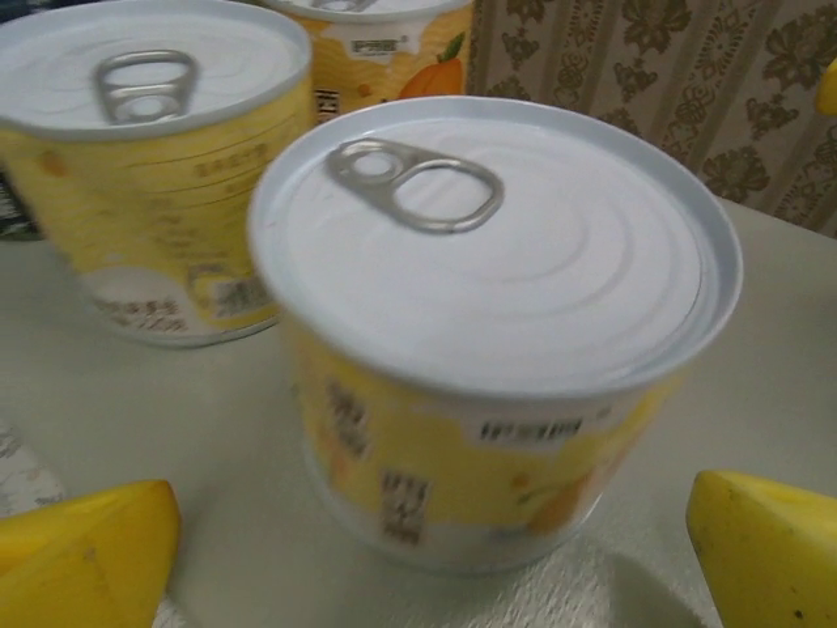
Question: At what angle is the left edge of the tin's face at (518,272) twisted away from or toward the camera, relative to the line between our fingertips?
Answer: 4° toward

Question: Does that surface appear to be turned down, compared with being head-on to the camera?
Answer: No

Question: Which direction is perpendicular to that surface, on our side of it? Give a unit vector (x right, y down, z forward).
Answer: [0.04, -0.68, -0.73]

